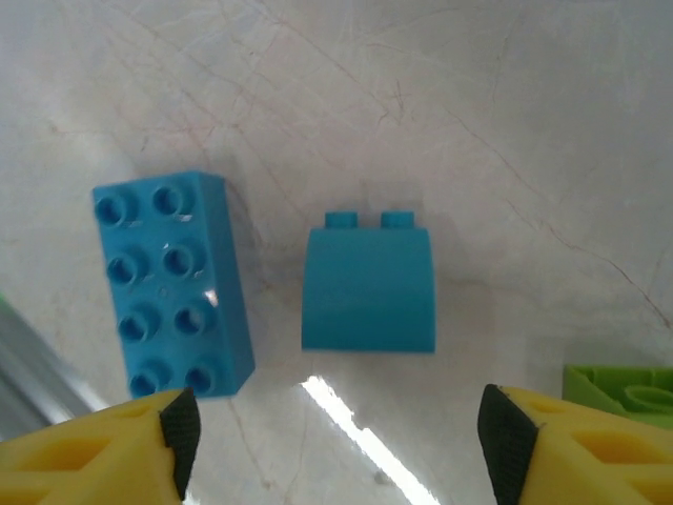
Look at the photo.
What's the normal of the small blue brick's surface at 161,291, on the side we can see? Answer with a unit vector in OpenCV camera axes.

(-0.07, 0.11, -0.99)

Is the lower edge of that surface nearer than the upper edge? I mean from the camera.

nope

